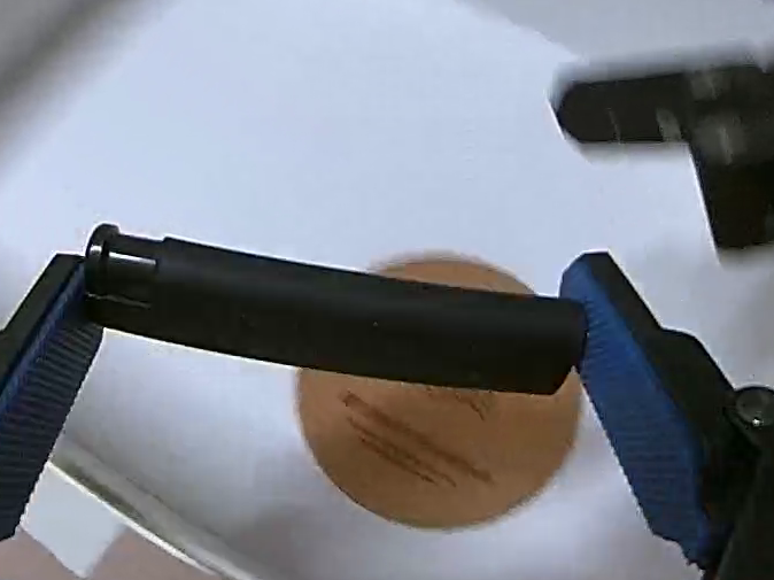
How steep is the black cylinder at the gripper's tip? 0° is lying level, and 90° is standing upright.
2°
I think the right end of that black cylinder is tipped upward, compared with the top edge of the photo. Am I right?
No
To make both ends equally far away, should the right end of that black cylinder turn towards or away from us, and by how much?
Turn it 3° towards us
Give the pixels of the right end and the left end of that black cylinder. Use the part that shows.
x=585, y=352 and x=80, y=274
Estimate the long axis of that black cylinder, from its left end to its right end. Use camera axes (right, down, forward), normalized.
(0.98, 0.15, 0.12)
